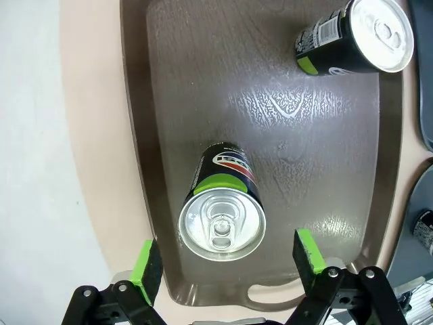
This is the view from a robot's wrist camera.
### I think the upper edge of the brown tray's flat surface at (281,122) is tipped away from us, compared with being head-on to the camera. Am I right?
No.

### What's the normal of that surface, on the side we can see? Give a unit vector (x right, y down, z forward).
[0.00, 0.29, -0.96]

